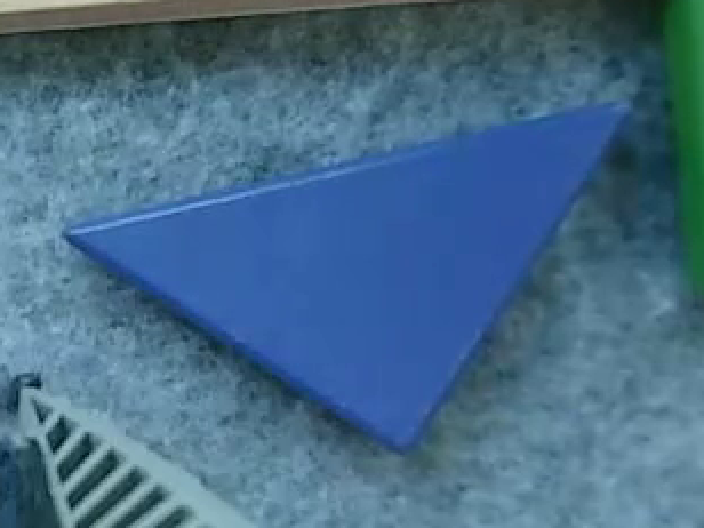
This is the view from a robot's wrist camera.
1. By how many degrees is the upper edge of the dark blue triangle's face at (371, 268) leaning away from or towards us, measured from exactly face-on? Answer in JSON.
{"direction": "away", "degrees": 3}
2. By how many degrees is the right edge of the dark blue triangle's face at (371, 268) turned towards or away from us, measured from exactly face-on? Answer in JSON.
{"direction": "away", "degrees": 7}
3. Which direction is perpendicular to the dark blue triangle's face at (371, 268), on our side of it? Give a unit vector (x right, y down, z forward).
[0.11, -0.06, -0.99]
